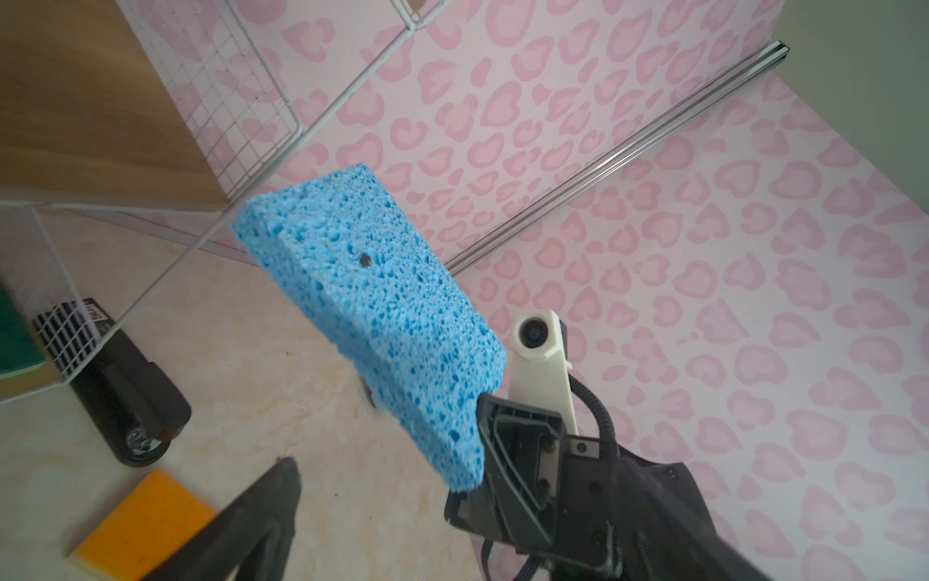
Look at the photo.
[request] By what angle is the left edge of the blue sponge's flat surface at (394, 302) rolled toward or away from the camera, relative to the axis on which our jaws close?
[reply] 48 deg toward
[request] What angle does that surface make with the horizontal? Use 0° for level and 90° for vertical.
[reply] 11 deg
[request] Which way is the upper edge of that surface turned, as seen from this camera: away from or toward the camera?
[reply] away
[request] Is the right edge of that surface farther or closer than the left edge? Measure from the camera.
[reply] farther
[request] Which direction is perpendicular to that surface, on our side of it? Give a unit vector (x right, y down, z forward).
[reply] x=0.77, y=-0.45, z=-0.46
